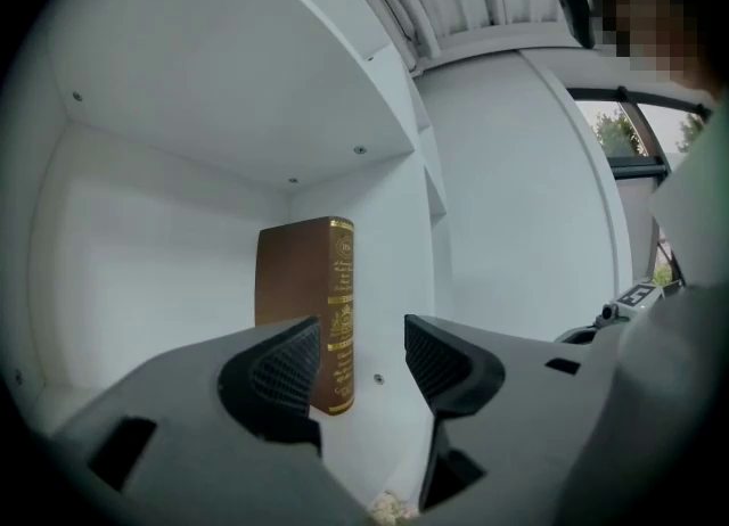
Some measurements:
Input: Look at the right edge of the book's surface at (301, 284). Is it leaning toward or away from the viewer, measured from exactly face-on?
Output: Toward the viewer
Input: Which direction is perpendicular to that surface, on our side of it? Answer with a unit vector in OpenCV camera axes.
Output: x=-0.49, y=-0.01, z=-0.87
